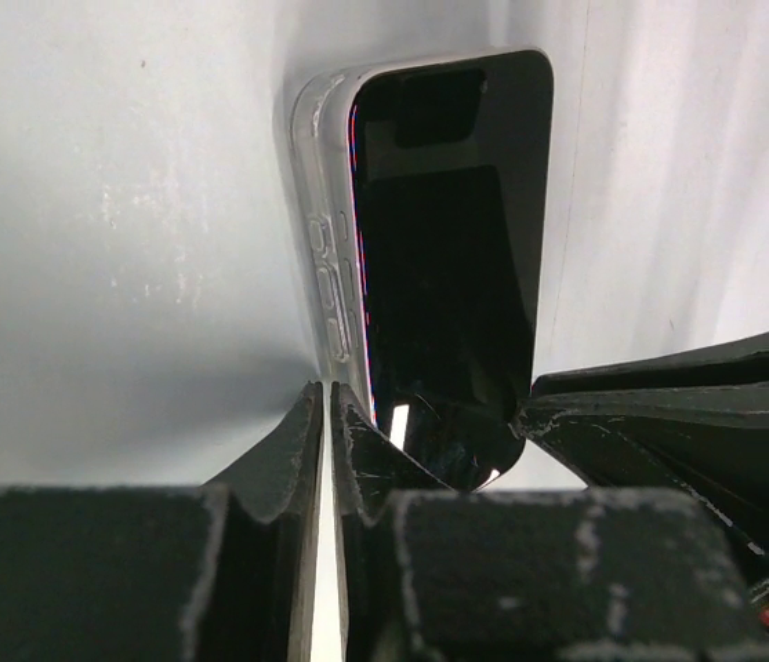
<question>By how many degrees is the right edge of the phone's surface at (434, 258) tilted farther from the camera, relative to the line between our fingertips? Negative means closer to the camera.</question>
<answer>36</answer>
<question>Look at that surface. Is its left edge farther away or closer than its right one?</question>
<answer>closer</answer>
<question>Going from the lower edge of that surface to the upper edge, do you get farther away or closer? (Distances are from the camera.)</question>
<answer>closer</answer>
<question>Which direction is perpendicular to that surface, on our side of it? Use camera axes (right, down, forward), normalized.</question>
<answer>[0.67, 0.26, -0.70]</answer>
